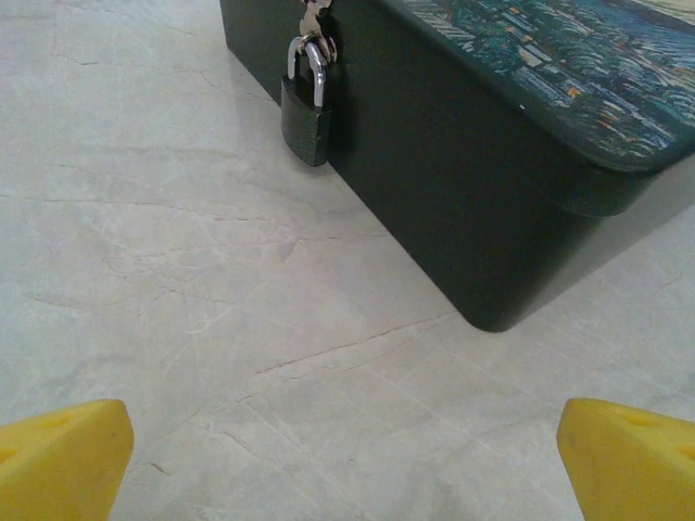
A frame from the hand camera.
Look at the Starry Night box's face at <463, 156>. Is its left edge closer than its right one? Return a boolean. False
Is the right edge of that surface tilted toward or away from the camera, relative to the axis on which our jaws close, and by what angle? Toward by 58 deg.
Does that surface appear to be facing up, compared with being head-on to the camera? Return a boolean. False
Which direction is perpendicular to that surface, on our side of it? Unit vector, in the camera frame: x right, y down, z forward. (-0.84, 0.42, -0.34)
